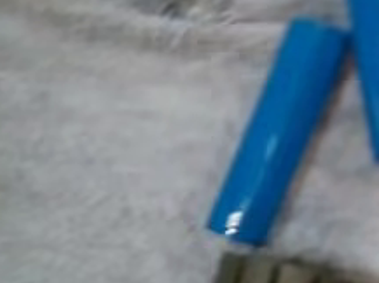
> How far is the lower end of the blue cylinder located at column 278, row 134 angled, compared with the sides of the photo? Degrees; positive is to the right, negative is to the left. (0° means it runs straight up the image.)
-23
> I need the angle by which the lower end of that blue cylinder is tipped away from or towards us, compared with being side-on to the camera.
6 deg towards us
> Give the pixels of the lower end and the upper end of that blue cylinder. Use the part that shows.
column 233, row 240 and column 325, row 22
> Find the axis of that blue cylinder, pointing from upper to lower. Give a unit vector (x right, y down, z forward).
(-0.34, 0.94, -0.07)
